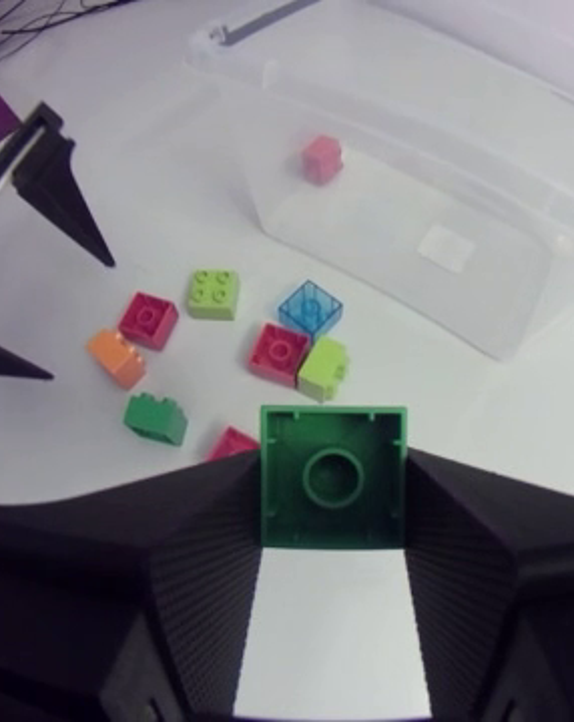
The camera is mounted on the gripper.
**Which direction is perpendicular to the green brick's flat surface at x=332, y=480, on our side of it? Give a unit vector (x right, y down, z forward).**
[-0.11, -0.11, -0.99]

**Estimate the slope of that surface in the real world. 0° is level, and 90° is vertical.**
18°.

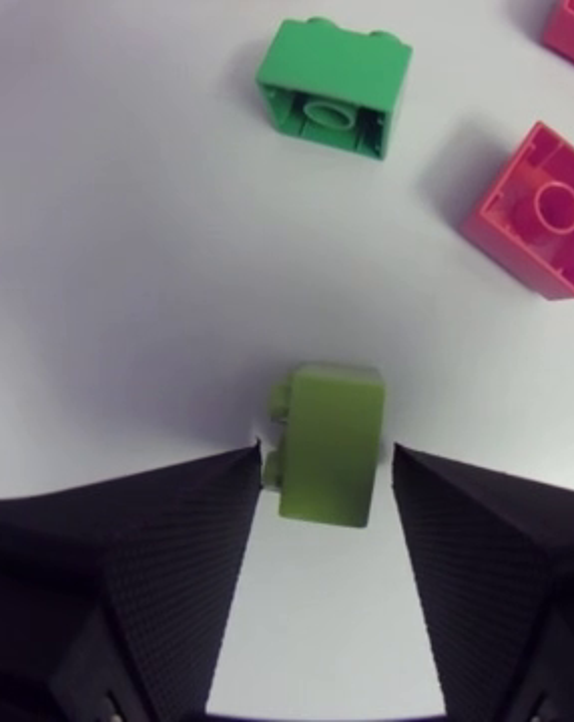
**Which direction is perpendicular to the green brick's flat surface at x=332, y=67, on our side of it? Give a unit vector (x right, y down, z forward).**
[-0.15, 0.08, -0.98]

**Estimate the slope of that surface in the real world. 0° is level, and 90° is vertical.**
0°.

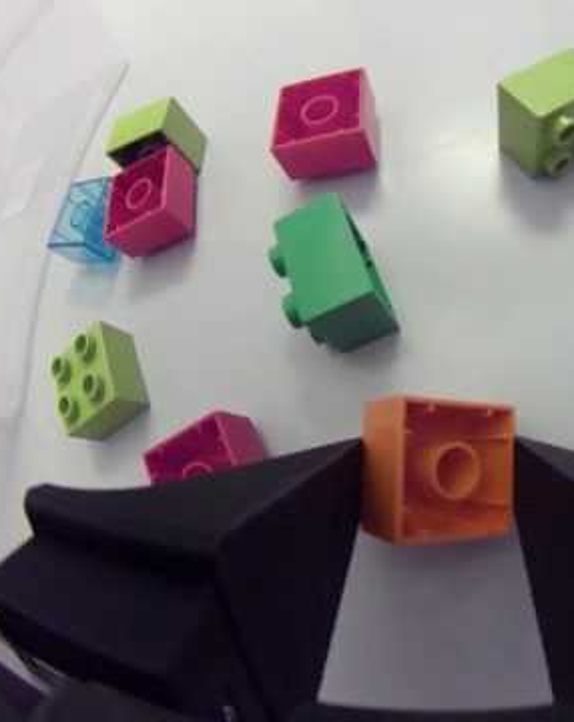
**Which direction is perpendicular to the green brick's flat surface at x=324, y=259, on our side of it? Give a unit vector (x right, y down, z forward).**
[-0.42, -0.20, -0.88]

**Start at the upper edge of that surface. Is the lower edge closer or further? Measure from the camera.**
Closer.

